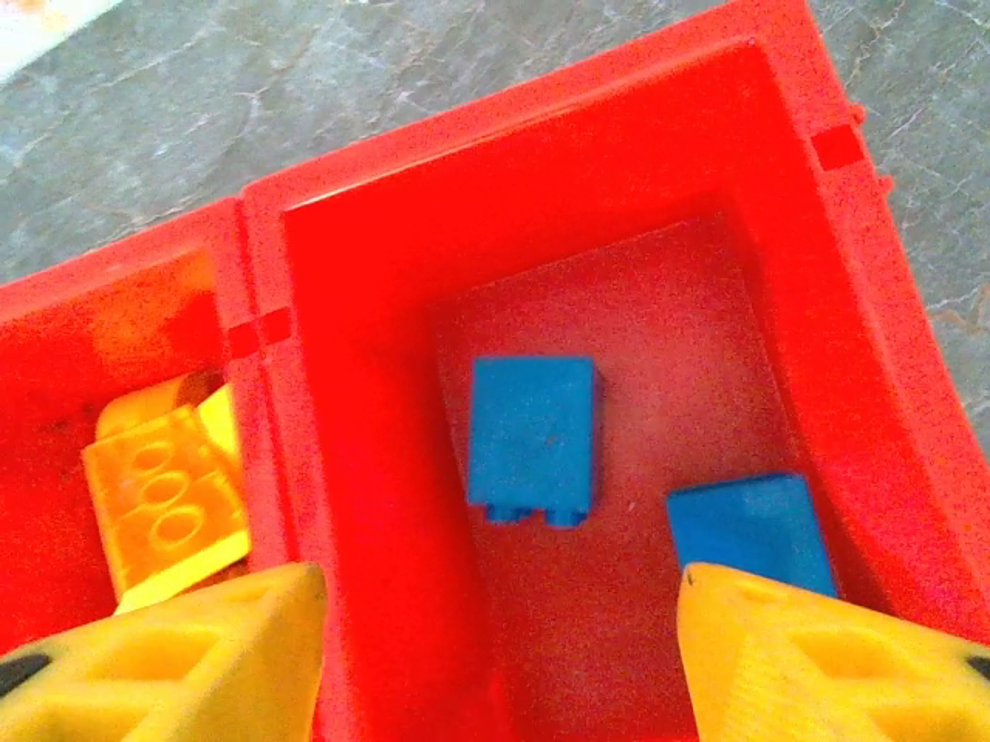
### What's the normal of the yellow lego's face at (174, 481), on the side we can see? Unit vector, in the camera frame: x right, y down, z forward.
x=-0.08, y=-0.73, z=-0.68

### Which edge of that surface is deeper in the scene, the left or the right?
Left

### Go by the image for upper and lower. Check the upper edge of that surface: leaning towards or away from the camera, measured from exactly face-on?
Away

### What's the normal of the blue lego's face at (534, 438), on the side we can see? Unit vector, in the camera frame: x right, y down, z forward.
x=-0.26, y=-0.16, z=-0.95

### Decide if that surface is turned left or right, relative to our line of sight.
Left

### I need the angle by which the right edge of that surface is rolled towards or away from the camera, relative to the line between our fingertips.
Towards by 14 deg

